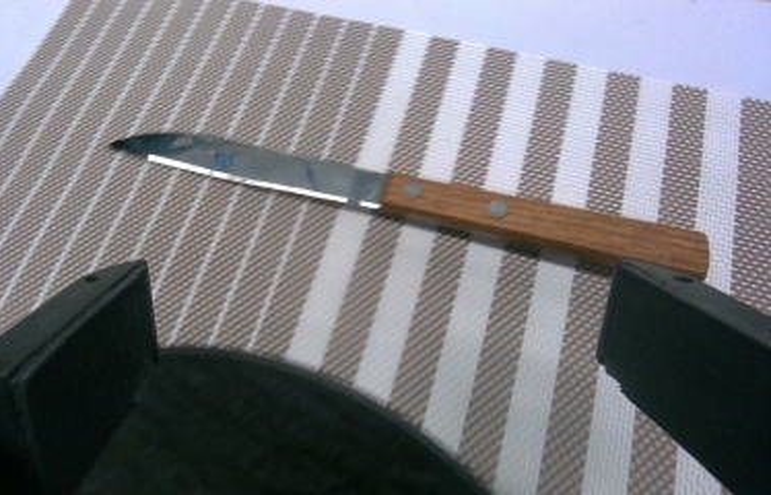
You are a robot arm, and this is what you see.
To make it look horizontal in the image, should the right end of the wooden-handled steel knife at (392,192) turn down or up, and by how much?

Turn it 12 degrees up.

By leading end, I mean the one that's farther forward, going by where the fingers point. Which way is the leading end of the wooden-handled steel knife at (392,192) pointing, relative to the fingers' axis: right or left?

Left.

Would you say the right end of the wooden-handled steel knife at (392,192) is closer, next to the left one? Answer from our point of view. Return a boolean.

True

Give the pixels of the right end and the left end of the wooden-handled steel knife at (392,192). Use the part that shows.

(710,259) and (113,135)

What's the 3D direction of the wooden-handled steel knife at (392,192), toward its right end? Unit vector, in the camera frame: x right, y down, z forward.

[0.96, 0.23, -0.15]

